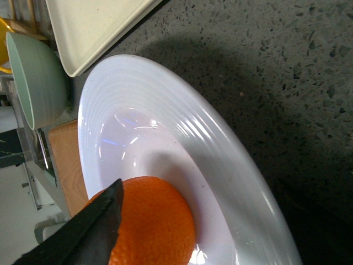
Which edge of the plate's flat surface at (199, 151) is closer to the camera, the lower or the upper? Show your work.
Normal (right, down, forward): x=-0.76, y=0.29, z=-0.58
Result: upper
